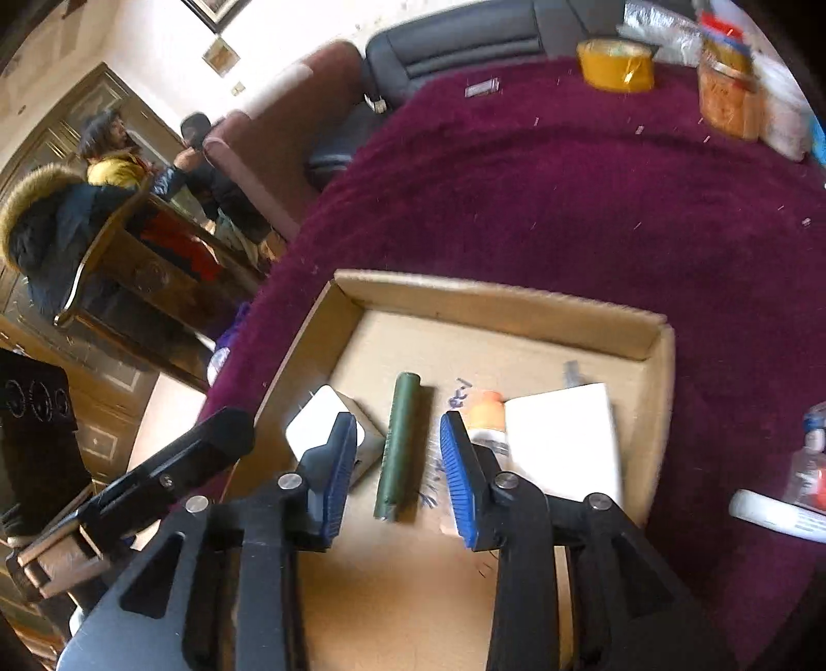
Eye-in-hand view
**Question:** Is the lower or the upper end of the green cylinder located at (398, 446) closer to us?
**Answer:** The lower end.

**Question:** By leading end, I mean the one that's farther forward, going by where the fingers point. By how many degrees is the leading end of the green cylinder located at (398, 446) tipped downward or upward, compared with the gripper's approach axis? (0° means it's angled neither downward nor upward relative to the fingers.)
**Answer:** Upward by 47 deg.

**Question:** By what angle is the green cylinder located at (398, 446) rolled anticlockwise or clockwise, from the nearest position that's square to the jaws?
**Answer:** Clockwise by 11 deg.

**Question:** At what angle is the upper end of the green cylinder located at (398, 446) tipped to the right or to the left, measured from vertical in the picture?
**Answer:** To the right by 8 deg.

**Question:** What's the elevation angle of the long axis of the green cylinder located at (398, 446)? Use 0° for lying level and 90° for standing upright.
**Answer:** 1 deg.

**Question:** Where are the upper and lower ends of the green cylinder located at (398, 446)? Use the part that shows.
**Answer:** (408, 372) and (387, 520)

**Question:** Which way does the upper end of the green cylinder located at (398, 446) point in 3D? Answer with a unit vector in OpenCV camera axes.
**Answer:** x=0.11, y=-0.87, z=0.48

